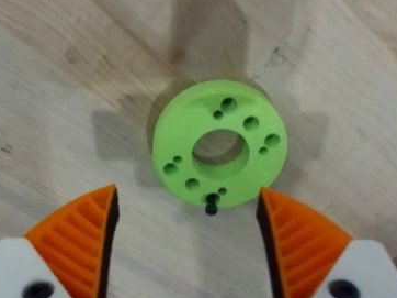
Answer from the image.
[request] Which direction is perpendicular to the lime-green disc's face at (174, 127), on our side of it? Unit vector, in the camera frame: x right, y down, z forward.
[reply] (0.06, 0.47, -0.88)
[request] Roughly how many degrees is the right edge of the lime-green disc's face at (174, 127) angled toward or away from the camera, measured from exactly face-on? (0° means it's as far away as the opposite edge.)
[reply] 1 deg away.
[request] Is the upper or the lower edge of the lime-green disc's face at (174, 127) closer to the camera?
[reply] Upper.
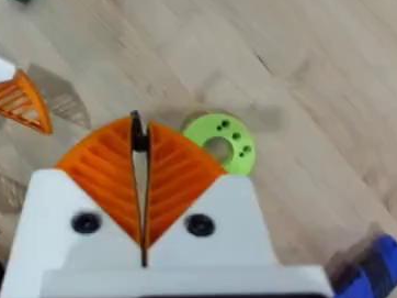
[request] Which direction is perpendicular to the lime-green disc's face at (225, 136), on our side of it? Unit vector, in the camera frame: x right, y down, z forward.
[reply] (0.12, 0.11, -0.99)
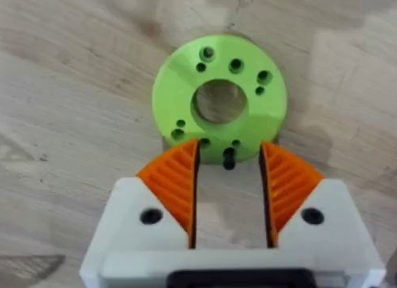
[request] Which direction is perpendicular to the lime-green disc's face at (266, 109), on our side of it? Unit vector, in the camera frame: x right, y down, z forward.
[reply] (-0.07, 0.43, -0.90)
